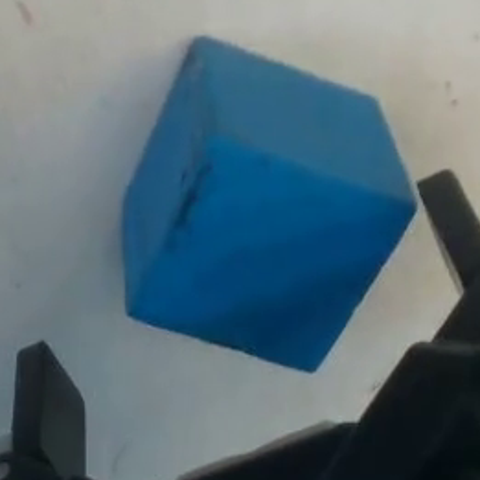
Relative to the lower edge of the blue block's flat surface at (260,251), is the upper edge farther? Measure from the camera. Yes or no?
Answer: no
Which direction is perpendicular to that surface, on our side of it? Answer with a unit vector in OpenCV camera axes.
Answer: (0.09, 0.53, -0.84)
